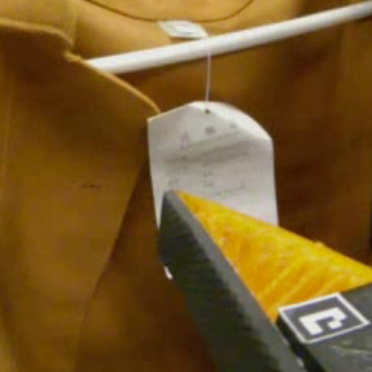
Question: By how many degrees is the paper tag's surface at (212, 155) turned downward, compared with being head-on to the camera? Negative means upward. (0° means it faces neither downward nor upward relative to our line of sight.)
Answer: 16

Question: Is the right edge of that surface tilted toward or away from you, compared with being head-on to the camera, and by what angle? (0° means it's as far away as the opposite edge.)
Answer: 3 degrees away

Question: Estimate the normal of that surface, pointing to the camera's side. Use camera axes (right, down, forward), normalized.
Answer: [0.00, 0.34, -0.94]

